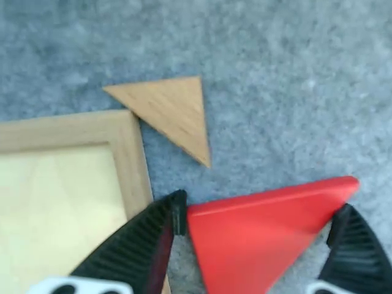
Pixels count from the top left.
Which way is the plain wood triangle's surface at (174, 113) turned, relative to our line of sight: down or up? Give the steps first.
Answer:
Normal (right, down, forward): x=-0.04, y=0.30, z=-0.95
Result: Down
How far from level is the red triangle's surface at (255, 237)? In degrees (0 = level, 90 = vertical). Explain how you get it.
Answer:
Normal (right, down, forward): x=-0.05, y=0.37, z=-0.93
Up: x=-0.08, y=0.30, z=-0.95
Result: 5 degrees
